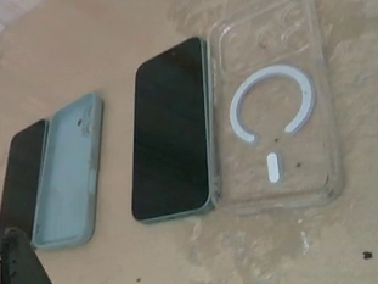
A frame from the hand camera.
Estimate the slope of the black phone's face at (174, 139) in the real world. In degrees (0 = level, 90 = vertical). 1 degree
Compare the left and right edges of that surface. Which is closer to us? right
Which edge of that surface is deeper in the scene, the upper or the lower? upper
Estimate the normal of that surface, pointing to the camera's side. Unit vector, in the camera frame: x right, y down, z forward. (-0.62, -0.37, -0.69)
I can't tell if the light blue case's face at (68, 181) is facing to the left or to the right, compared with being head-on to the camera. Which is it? left
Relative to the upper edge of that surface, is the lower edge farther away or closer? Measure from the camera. closer
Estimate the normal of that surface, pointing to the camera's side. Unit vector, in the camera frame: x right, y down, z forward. (-0.61, -0.36, -0.70)
